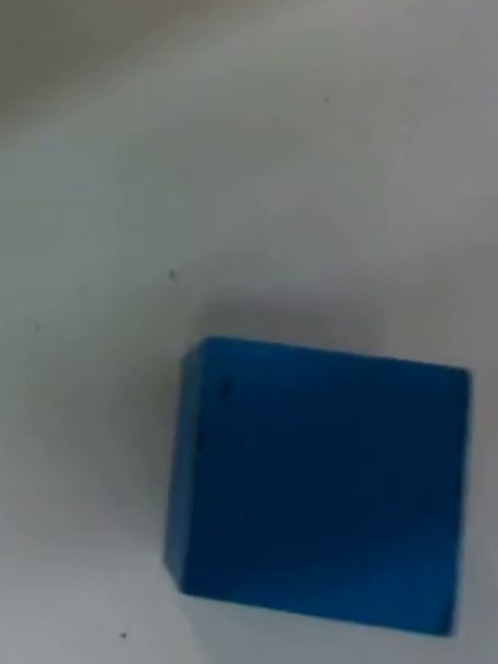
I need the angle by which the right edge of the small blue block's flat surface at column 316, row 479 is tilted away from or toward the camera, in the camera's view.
away by 8°
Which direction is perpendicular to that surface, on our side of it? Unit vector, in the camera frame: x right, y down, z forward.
[0.08, -0.14, -0.99]
